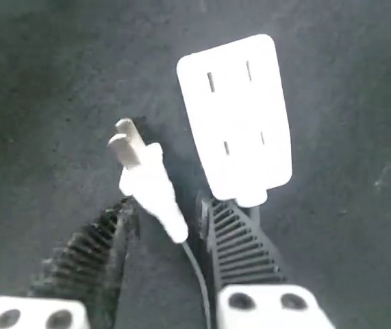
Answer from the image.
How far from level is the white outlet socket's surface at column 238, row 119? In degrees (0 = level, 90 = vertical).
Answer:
4 deg.
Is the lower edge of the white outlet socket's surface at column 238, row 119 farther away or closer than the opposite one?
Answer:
Farther away.
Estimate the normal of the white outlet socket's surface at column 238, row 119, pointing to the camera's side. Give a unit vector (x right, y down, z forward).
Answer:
(0.04, 0.32, -0.95)
